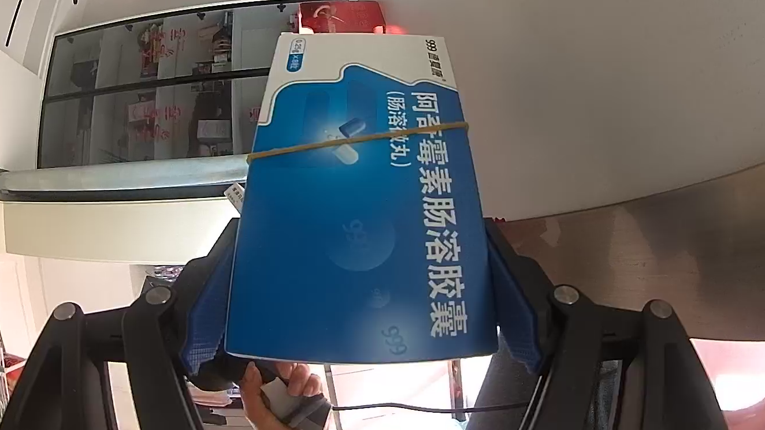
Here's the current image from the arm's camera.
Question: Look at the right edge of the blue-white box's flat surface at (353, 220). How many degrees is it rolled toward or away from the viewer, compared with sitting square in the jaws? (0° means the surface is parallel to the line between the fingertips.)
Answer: 1° away

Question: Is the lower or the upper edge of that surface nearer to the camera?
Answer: lower

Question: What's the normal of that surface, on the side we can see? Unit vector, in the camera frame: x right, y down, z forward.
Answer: [0.07, -0.38, -0.92]

